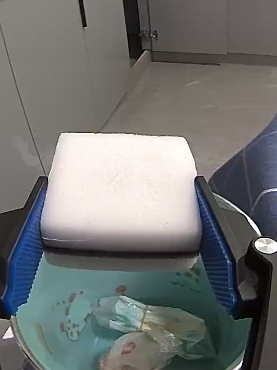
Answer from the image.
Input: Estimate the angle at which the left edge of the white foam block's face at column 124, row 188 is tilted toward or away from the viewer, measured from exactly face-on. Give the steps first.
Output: Normal (right, down, forward): (0.06, -0.67, -0.74)
Result: toward by 2 degrees
